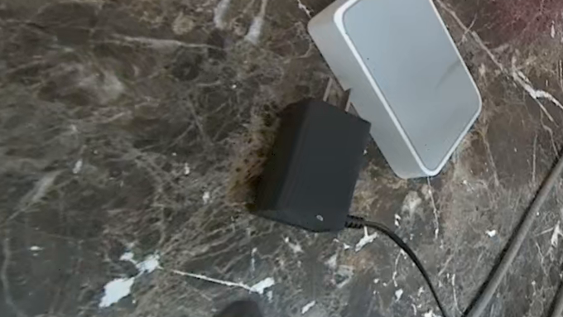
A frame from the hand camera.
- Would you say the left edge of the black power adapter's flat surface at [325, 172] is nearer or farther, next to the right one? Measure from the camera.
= Nearer
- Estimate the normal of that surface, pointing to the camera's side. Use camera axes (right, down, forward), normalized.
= x=0.49, y=-0.08, z=-0.87
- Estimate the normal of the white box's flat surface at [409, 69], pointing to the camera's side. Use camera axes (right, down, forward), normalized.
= x=0.53, y=-0.06, z=-0.84
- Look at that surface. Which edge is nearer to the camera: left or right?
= Left
